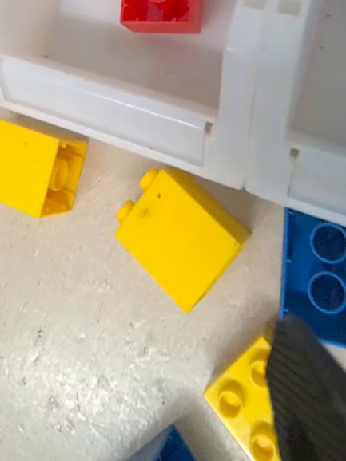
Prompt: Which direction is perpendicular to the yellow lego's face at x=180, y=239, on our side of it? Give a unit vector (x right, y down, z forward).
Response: (-0.25, 0.10, -0.96)

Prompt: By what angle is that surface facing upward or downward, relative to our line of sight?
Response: Down by 7°.

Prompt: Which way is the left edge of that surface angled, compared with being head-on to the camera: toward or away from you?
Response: Away.

